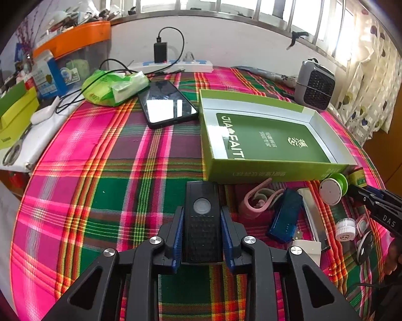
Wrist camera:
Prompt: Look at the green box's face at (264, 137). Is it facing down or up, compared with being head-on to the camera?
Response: Up

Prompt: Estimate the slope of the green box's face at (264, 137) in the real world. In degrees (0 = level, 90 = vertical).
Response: 1 degree

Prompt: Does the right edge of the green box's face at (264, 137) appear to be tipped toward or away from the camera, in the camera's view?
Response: Away

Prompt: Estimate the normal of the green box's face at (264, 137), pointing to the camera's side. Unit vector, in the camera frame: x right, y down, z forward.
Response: [0.09, -0.66, -0.75]

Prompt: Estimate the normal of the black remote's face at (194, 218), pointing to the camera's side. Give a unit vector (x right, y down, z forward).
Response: [0.03, -0.62, -0.79]

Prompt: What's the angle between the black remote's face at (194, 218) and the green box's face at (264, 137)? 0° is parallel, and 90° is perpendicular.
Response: 5 degrees

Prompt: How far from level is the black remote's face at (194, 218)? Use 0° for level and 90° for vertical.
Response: 5 degrees

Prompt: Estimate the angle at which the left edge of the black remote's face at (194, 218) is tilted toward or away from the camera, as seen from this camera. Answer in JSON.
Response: {"direction": "none", "degrees": 0}

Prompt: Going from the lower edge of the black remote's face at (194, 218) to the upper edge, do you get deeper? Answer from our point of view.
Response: Yep

